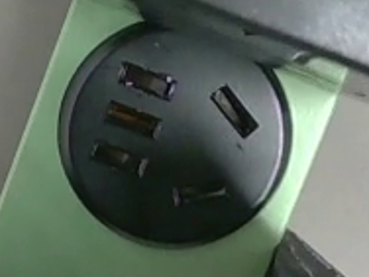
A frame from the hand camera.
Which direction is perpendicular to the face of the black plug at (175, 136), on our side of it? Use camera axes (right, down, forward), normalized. x=0.08, y=0.12, z=-0.99
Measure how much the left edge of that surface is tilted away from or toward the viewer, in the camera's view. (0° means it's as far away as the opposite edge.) toward by 4°
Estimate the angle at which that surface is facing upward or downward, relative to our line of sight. down by 7°
